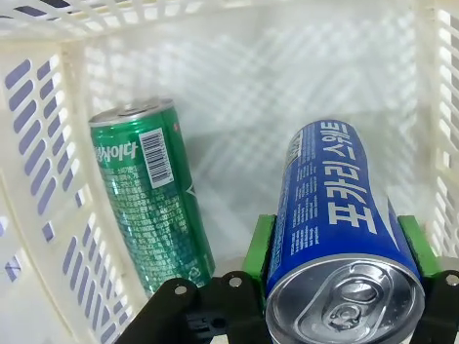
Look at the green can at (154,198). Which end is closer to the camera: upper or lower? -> Upper.
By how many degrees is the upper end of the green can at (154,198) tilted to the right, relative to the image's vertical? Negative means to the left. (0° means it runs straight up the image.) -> -15
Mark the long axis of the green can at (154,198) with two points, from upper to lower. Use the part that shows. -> (131,103) and (184,291)
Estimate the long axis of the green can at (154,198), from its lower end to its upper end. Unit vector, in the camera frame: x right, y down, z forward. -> (-0.17, -0.93, -0.34)
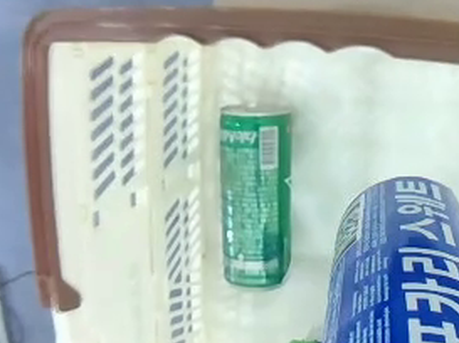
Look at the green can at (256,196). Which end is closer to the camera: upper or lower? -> Upper.
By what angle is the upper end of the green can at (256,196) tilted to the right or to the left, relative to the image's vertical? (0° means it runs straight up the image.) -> 0 deg.
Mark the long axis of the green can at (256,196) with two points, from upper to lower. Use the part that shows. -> (256,106) and (257,286)
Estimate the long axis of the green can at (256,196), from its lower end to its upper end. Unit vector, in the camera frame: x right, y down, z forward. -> (-0.01, -0.98, -0.21)
